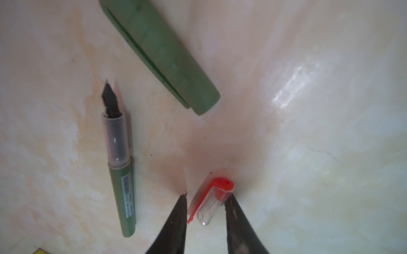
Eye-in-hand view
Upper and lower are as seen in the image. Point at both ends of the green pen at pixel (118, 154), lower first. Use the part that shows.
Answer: (131, 236) and (106, 80)
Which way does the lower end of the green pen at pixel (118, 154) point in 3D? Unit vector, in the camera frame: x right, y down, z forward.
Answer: [-0.15, 0.86, 0.50]
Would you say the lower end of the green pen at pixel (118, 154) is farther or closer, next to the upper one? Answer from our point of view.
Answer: Farther
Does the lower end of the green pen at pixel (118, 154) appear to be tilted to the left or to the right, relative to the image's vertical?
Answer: Right
